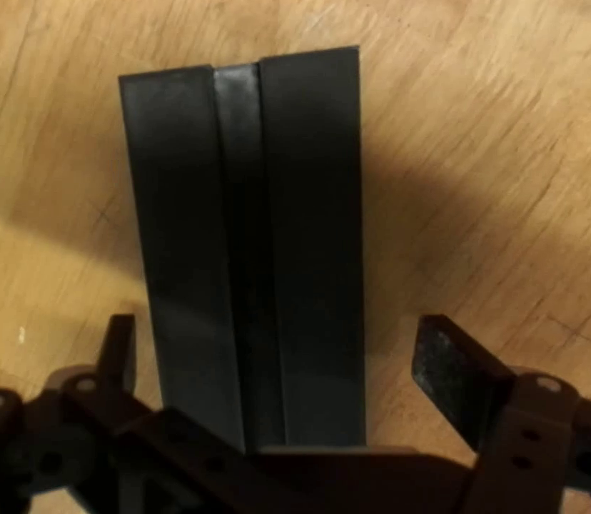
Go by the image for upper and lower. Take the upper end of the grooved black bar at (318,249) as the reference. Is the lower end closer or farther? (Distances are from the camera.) farther
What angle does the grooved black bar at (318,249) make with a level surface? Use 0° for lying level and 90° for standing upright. 0 degrees
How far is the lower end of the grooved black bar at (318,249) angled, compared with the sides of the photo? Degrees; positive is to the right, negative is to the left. 3
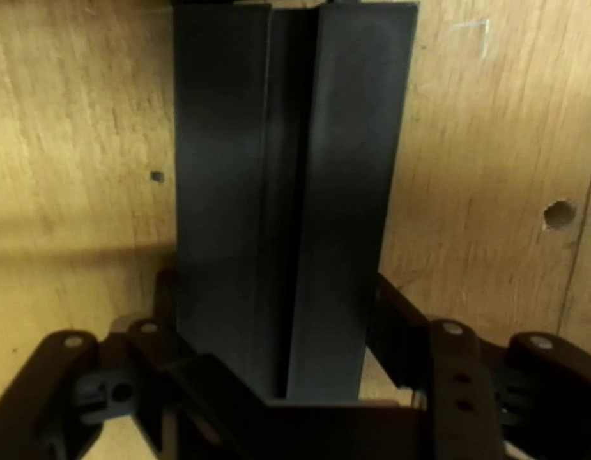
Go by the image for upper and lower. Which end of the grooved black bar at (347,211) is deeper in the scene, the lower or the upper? lower
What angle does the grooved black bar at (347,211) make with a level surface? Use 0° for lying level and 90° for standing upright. 0 degrees
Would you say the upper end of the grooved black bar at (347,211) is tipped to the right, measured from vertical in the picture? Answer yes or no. yes
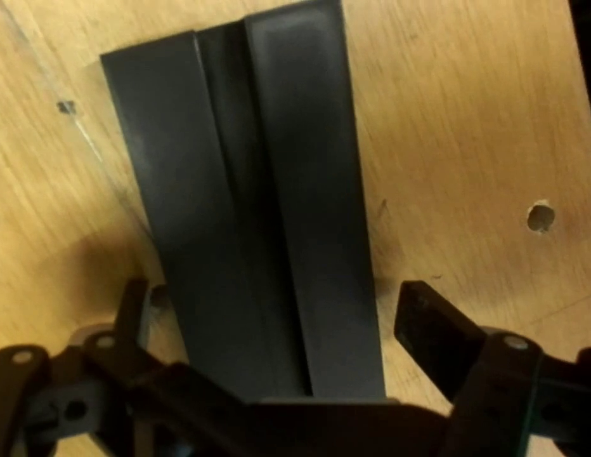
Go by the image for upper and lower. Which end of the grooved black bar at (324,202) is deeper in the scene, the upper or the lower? lower
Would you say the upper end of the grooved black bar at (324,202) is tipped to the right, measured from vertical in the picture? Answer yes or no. no
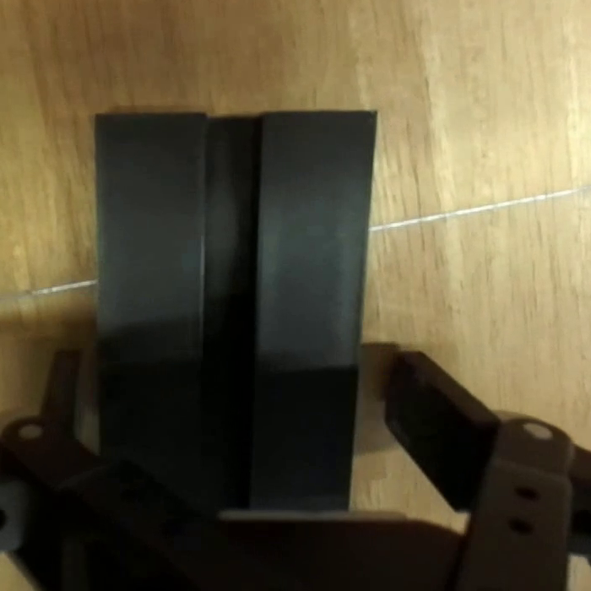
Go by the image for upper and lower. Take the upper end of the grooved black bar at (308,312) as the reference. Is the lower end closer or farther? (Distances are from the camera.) farther
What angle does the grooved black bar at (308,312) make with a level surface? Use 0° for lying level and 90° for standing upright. 1 degree
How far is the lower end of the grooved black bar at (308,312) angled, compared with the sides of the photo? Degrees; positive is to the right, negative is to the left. -4
